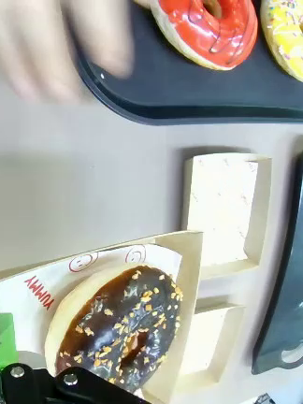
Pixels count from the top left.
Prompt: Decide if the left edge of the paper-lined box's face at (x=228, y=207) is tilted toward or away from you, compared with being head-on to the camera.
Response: Toward me.

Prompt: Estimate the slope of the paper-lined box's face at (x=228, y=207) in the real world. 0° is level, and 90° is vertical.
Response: 1 degree.

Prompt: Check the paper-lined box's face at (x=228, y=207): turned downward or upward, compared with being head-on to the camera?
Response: Downward.

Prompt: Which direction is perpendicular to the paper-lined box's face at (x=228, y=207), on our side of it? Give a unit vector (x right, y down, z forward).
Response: (0.44, 0.20, -0.88)

